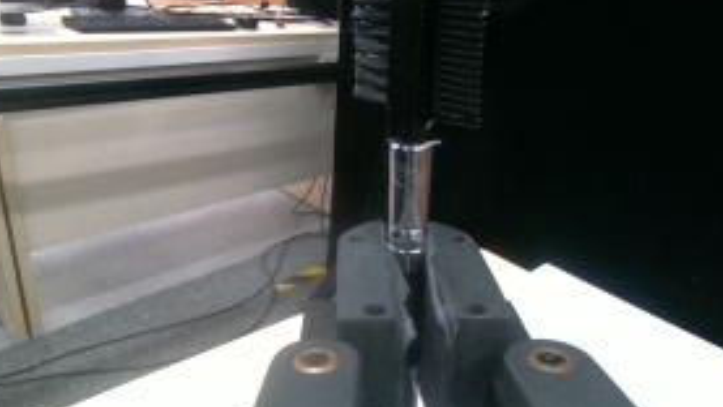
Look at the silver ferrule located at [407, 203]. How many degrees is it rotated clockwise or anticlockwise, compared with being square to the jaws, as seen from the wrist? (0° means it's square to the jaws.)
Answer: 0°
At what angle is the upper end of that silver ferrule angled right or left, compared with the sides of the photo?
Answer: 3° right
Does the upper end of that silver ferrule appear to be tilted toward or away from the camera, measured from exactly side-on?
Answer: toward the camera
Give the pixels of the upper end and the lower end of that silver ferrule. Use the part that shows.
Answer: [410, 141] and [404, 264]
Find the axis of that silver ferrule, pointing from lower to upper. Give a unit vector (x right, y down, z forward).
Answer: x=0.02, y=-0.94, z=-0.33
